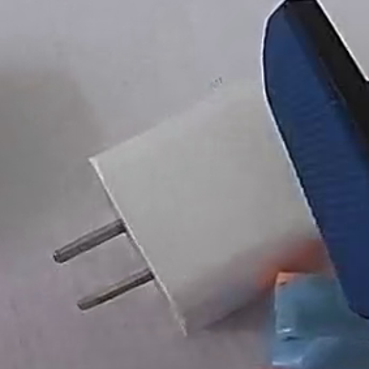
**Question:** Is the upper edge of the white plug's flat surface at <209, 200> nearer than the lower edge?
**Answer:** no

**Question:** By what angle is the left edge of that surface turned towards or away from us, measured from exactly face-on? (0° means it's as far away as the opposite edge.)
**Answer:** 2° away from us

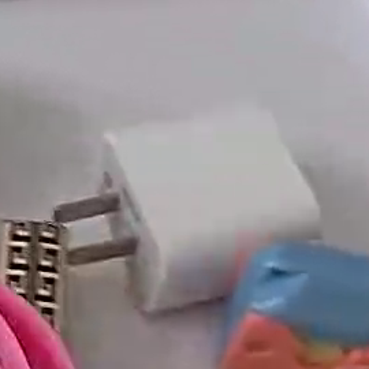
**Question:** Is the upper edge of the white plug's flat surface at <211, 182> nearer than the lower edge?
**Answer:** no

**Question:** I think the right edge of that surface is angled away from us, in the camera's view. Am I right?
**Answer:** yes

